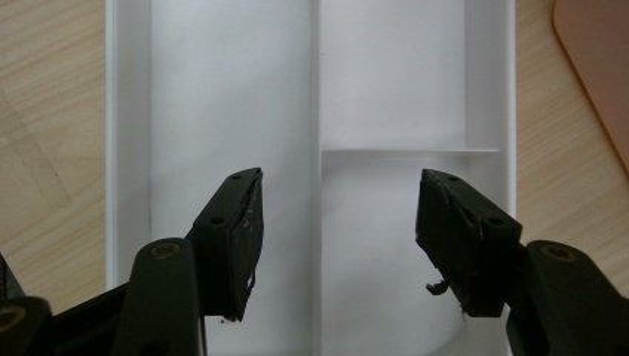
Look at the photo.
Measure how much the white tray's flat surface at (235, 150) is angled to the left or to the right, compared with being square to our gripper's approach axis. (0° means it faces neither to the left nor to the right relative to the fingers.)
5° right
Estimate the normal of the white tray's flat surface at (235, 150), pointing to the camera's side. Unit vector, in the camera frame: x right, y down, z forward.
[0.08, 0.00, -1.00]
